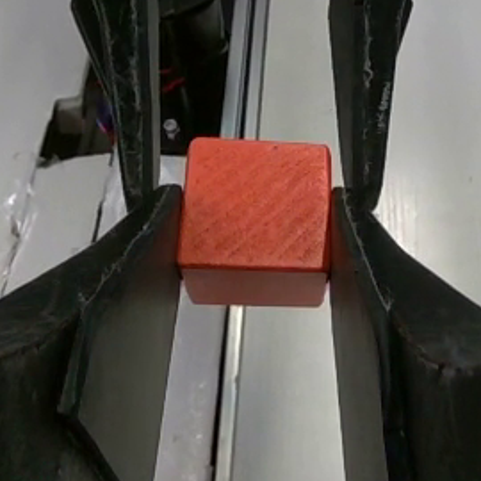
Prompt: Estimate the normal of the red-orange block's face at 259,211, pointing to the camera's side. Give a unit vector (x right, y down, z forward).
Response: (-0.02, -0.35, -0.94)

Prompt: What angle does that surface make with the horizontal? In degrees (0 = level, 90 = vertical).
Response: 5°

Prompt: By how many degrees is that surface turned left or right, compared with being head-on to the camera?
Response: 0°

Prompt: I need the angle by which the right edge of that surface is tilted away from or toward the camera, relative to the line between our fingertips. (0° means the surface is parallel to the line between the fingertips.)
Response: away from the camera by 2°

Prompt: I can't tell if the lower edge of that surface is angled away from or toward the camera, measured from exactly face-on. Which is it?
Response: toward the camera

